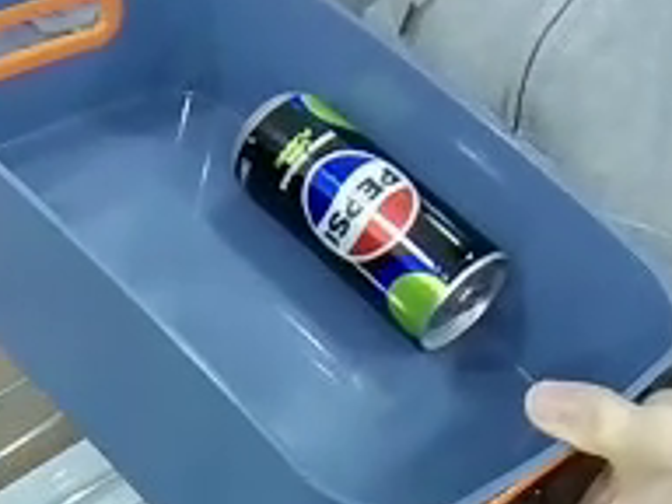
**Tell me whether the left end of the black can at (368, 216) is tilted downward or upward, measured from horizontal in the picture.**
up

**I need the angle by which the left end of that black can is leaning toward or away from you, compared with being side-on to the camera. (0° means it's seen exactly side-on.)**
21° away

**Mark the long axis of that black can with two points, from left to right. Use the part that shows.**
(251, 122) and (482, 314)

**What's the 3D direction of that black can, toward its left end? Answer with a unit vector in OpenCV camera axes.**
(-0.71, -0.61, 0.36)

